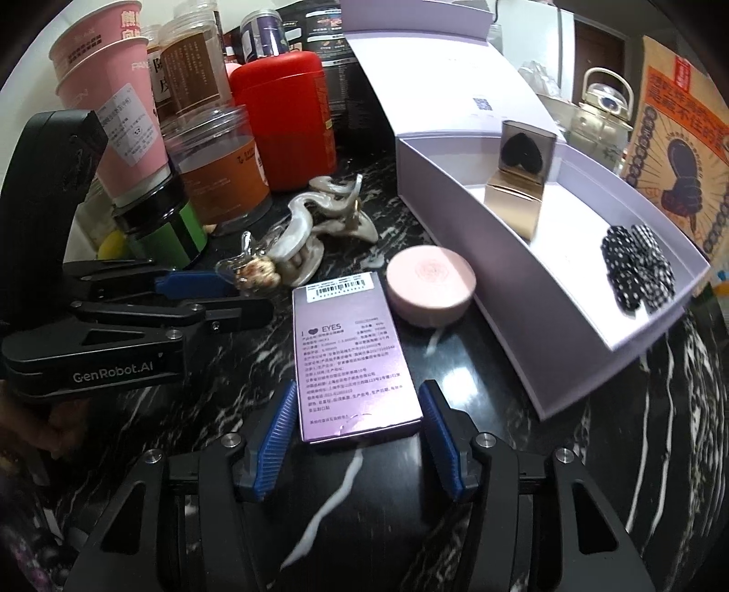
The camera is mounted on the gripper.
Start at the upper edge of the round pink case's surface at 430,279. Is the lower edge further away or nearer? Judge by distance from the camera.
nearer
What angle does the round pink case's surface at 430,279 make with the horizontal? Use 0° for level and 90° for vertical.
1 degree
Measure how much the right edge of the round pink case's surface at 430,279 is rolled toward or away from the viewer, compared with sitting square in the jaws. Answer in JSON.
{"direction": "toward", "degrees": 7}
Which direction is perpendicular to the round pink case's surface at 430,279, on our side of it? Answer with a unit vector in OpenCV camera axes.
(-0.11, -0.66, -0.74)
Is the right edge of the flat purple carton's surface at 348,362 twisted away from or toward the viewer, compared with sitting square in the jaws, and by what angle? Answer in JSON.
{"direction": "toward", "degrees": 6}
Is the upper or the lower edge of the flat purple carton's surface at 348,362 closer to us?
lower
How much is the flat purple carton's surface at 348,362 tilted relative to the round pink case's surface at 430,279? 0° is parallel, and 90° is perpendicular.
2 degrees
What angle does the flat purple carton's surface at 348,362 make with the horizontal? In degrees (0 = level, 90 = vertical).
1 degree
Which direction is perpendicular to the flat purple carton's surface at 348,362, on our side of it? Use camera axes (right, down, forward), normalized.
(-0.08, -0.68, -0.73)
